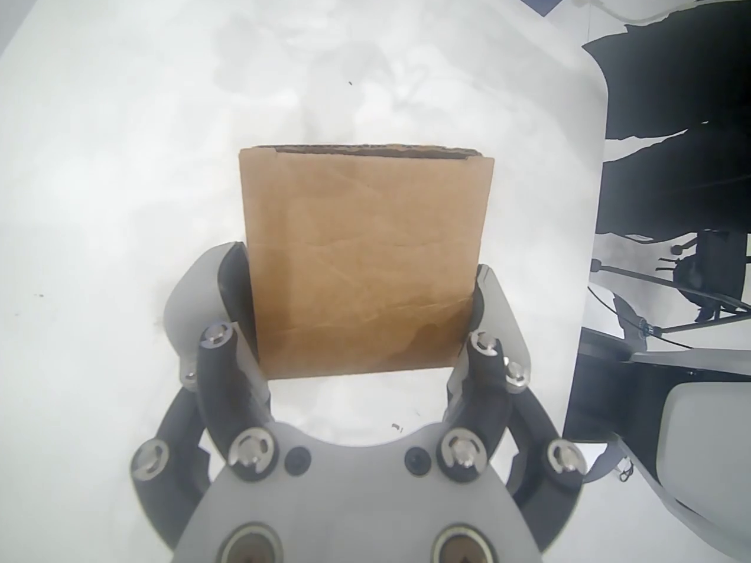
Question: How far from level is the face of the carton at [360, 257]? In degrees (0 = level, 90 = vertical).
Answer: 23 deg.

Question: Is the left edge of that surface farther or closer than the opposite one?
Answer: Closer.

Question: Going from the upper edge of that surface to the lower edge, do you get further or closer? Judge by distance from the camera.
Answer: Further.

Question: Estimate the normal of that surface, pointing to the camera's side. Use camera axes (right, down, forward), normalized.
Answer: x=0.19, y=0.36, z=-0.91

